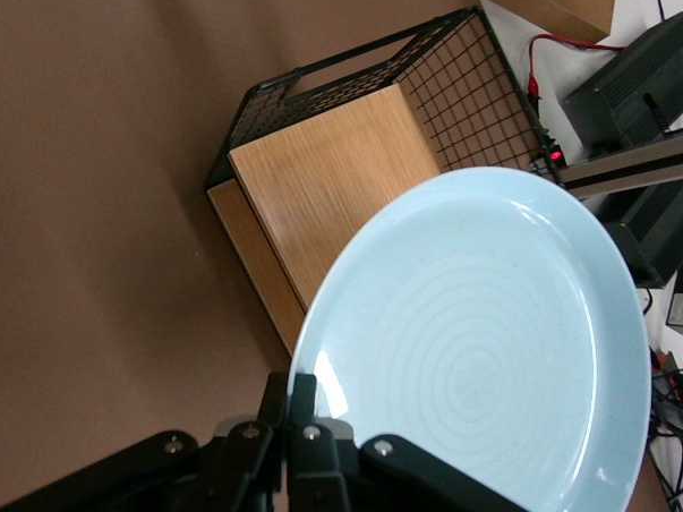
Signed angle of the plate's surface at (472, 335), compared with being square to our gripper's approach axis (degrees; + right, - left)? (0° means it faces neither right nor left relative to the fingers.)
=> 18
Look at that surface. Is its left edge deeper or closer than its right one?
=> Closer.
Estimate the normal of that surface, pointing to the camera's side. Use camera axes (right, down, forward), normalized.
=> [0.35, 0.03, -0.93]
